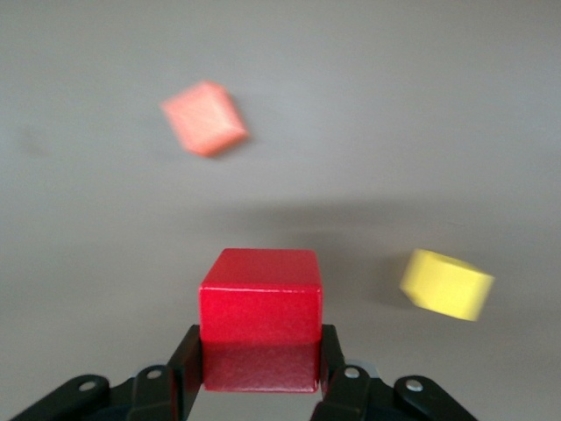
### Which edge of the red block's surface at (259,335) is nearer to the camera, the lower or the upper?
The upper edge.

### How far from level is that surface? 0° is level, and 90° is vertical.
2 degrees.

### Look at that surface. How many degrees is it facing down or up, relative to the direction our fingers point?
Down by 5 degrees.

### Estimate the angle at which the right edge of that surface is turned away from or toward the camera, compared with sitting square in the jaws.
Toward the camera by 2 degrees.

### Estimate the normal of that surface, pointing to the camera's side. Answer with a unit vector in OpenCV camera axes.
x=-0.05, y=0.16, z=-0.99

